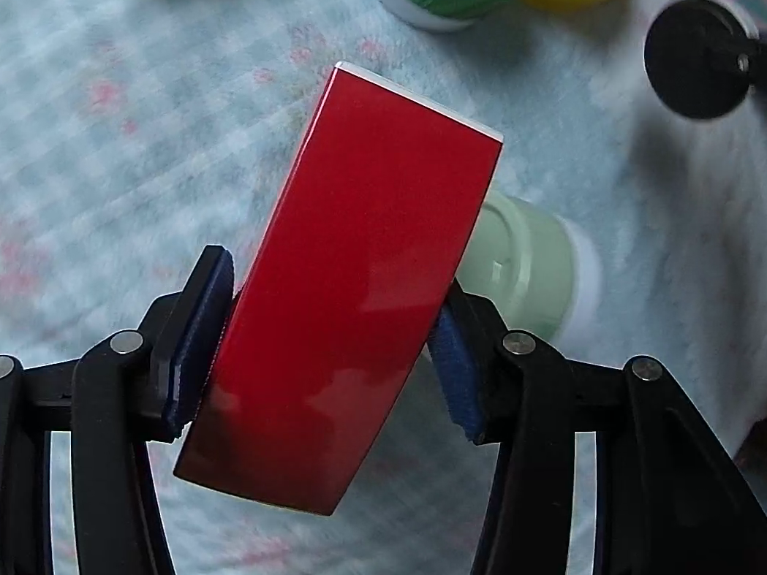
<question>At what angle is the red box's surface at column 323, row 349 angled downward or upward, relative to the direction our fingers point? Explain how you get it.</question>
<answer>Normal (right, down, forward): x=0.25, y=0.18, z=-0.95
Fingers: x=-0.13, y=-0.55, z=0.82
Result: up by 23°</answer>
